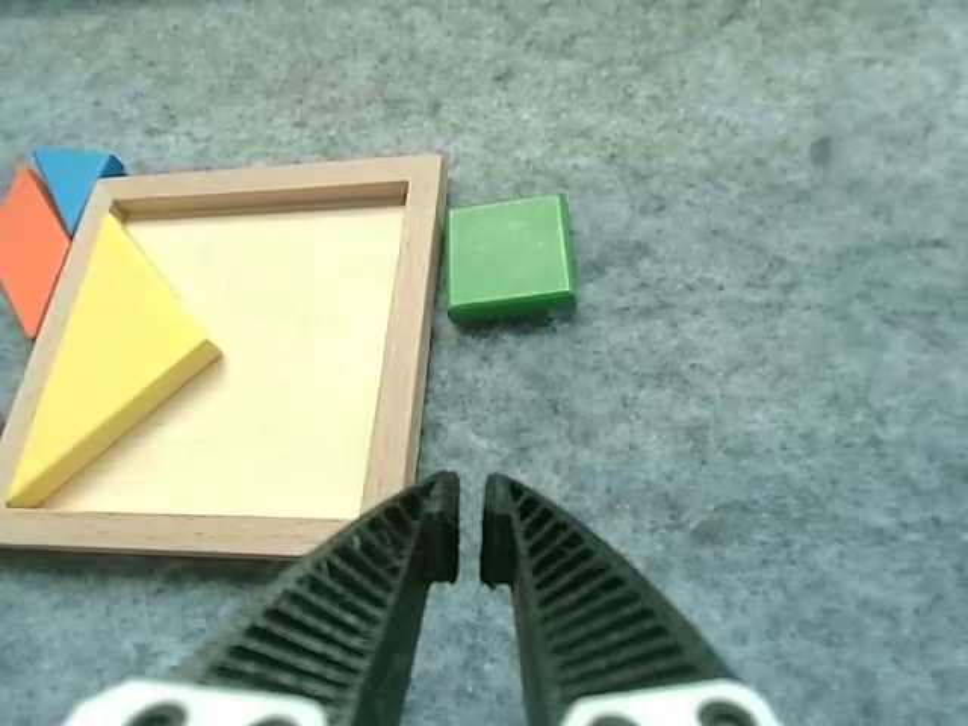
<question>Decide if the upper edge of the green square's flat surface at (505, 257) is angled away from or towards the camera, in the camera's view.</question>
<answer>Away</answer>
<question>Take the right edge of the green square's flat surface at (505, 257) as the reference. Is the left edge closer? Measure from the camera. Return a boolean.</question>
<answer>False</answer>
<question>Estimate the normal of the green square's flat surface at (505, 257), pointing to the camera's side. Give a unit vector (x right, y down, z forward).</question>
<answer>[-0.21, -0.41, -0.89]</answer>
